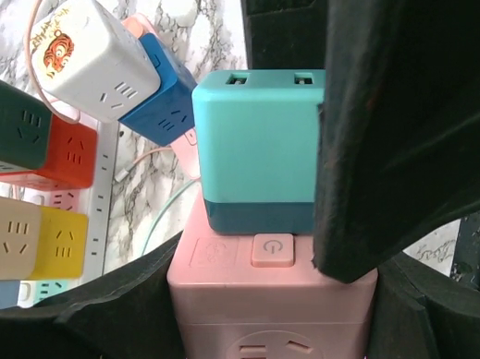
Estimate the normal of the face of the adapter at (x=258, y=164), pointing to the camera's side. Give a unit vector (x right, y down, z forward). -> x=-0.12, y=0.48, z=-0.87
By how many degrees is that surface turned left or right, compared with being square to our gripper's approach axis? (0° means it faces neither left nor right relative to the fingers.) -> Right by 1°
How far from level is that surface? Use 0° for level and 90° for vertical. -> 43°
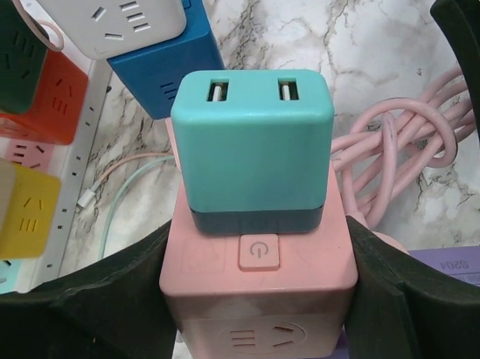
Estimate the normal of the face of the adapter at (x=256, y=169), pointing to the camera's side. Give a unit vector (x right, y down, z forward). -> x=-0.05, y=0.66, z=-0.75
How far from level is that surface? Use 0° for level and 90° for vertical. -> 51°
